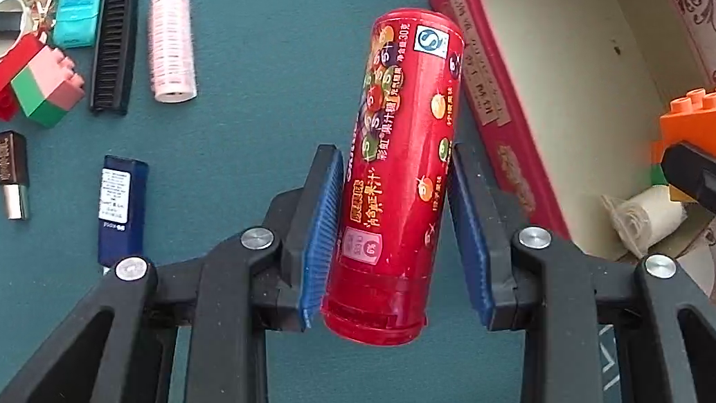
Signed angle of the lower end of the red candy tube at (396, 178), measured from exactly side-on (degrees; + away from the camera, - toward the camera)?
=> 2
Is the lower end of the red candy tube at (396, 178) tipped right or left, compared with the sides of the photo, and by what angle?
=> Left by 8°
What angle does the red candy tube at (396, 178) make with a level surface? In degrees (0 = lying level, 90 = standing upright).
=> 8°
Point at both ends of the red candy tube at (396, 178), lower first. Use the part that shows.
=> (372, 344) and (418, 9)
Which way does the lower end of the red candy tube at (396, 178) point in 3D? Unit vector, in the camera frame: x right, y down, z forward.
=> [-0.14, 0.98, 0.10]
